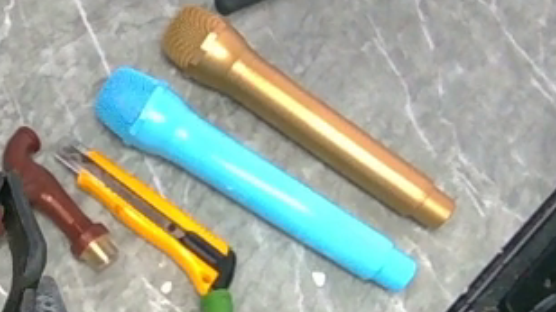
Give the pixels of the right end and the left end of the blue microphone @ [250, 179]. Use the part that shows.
[410, 281] and [103, 86]
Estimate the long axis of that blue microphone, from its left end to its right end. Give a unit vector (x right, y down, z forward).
x=0.82, y=0.54, z=0.19
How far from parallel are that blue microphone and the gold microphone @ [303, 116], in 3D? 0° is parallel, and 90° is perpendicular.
6 deg
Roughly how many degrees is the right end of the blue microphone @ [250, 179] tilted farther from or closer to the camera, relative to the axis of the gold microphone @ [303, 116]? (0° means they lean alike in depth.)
4 deg farther
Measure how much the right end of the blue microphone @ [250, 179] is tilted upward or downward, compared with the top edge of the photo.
32 deg down
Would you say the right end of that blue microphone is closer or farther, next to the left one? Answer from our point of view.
Farther
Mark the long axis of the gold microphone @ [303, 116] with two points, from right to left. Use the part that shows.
[445, 221] and [172, 20]
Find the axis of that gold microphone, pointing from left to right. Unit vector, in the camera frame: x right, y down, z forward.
x=0.78, y=0.61, z=0.12
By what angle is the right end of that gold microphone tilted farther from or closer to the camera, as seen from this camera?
7 deg farther
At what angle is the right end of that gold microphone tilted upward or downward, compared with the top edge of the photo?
36 deg down
